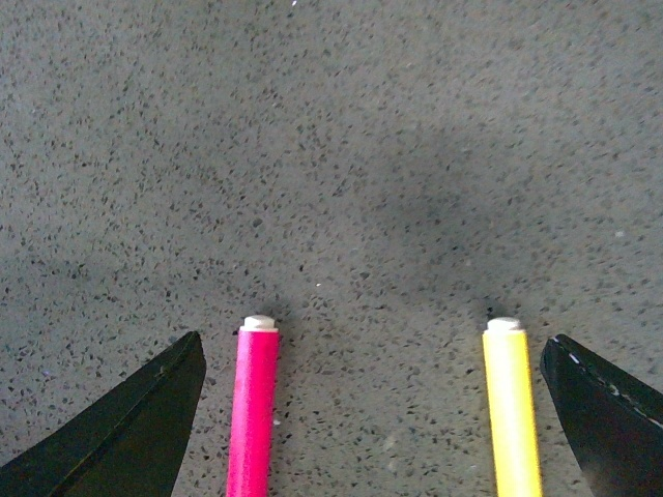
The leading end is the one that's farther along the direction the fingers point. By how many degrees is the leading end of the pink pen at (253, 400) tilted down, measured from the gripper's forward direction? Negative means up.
-56
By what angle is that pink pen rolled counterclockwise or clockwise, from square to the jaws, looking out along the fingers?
clockwise by 3 deg
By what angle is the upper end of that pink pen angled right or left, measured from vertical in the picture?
right by 4 deg
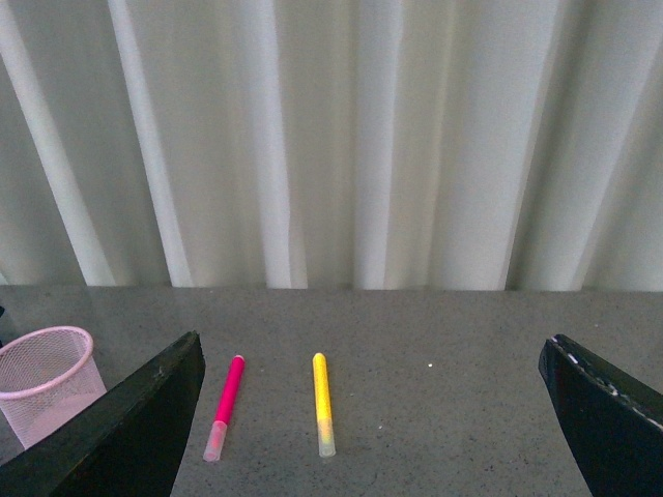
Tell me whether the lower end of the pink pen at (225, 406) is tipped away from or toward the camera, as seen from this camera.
toward
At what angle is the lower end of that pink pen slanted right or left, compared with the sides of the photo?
left by 16 deg
